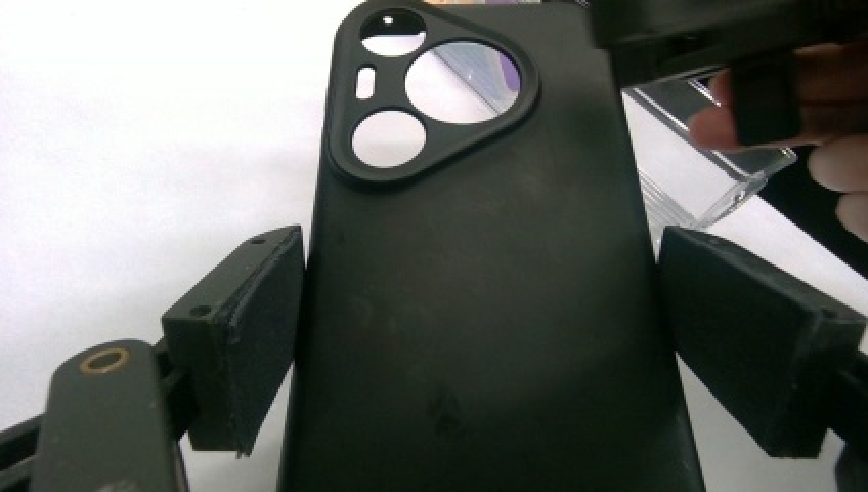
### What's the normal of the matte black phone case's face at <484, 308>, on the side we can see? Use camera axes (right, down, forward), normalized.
x=-0.03, y=-0.37, z=-0.93

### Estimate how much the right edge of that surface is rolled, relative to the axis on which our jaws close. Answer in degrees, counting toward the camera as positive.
2

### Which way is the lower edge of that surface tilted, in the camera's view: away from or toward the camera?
toward

